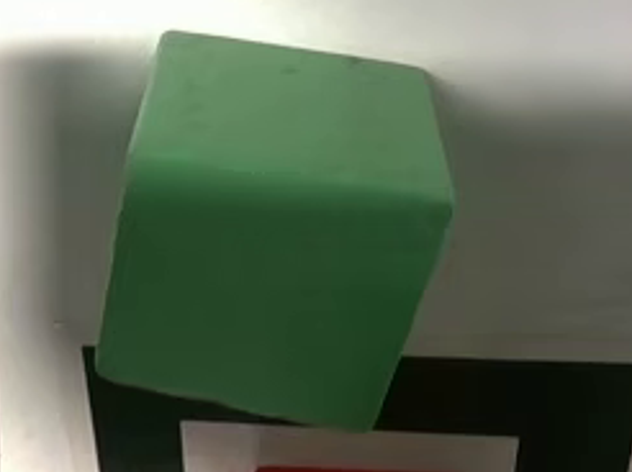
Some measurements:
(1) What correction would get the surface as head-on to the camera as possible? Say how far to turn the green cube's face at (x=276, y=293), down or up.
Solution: Turn it up by 35°.
